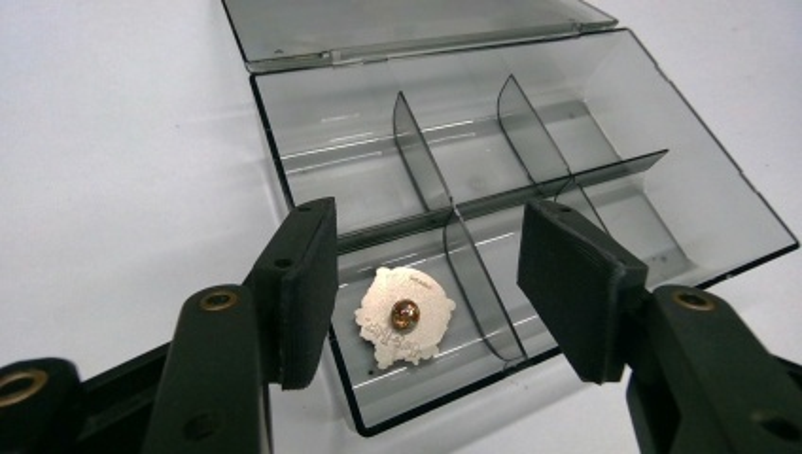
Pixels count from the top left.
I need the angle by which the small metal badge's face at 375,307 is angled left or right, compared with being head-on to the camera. 9° right
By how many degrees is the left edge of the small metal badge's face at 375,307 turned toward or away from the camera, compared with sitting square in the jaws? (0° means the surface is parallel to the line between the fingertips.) 12° toward
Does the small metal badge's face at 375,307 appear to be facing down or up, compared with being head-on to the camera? up
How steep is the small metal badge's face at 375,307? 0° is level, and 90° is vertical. 2°
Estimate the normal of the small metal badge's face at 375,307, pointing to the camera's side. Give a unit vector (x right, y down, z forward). (0.20, -0.46, -0.87)
